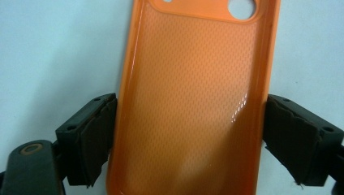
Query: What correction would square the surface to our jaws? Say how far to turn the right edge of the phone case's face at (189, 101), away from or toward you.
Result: Turn it away from me by 2°.
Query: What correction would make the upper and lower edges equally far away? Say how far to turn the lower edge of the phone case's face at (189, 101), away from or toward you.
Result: Turn it away from me by 2°.
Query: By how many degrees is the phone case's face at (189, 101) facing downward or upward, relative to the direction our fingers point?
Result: Up by 20°.
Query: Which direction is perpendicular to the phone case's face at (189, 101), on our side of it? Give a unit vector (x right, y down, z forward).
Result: [-0.03, -0.05, -1.00]
